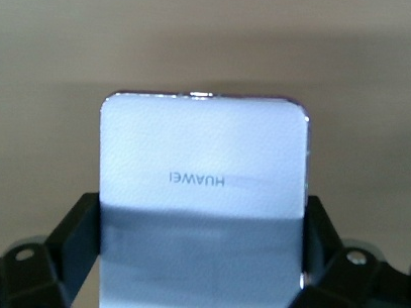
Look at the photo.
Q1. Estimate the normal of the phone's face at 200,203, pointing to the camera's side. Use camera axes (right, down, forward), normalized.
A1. (-0.15, 0.24, -0.96)

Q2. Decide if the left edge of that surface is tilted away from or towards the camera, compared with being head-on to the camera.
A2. away

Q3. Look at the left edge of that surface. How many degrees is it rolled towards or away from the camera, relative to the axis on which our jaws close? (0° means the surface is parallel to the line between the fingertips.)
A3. away by 6°

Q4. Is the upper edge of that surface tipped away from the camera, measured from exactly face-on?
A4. no

